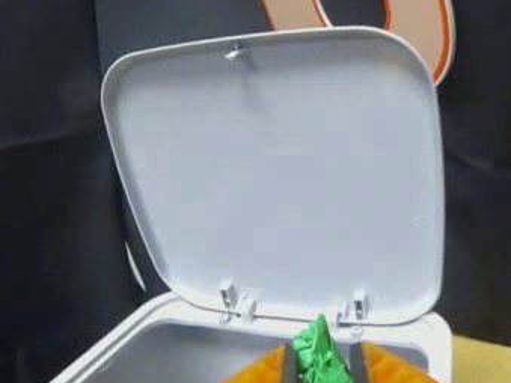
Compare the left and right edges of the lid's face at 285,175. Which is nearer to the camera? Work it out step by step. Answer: Normal (right, down, forward): (-0.34, 0.50, -0.80)
Result: Right
